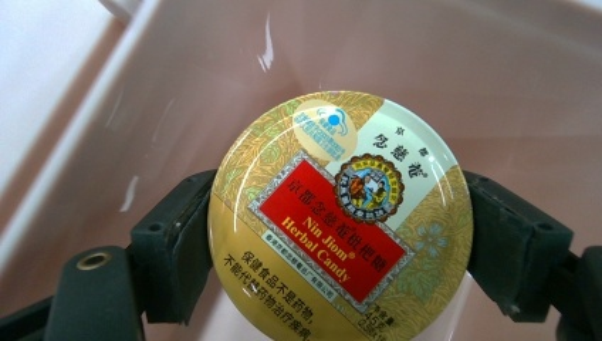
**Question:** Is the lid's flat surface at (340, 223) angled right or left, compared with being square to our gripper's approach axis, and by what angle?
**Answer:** 2 deg left

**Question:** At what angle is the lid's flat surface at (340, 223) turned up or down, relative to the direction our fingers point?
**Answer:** 20 deg up

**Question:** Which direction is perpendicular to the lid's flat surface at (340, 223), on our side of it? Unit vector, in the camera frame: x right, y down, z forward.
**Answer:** [-0.04, -0.03, -1.00]

